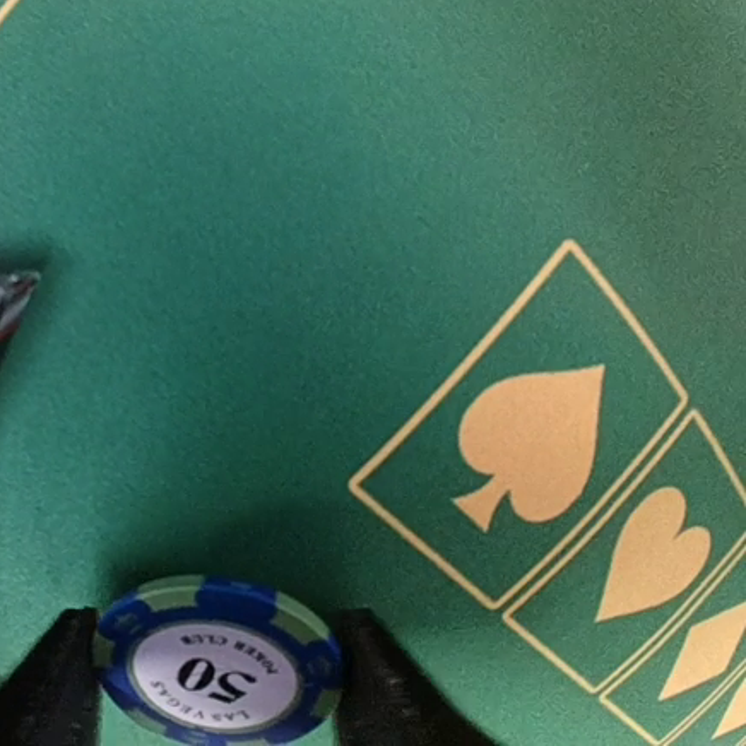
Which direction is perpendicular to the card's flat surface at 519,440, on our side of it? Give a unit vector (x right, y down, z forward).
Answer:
(0.19, 0.23, -0.95)
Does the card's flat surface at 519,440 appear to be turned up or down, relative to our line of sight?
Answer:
Down
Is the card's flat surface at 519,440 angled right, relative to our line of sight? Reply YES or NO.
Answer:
YES
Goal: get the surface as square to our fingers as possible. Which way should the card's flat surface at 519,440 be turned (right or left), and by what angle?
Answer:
Turn it 5 degrees right
